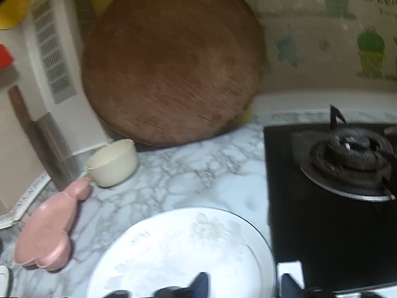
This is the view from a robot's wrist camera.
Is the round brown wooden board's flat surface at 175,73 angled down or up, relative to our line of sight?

down

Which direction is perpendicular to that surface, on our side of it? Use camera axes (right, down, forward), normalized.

x=-0.06, y=0.49, z=-0.87

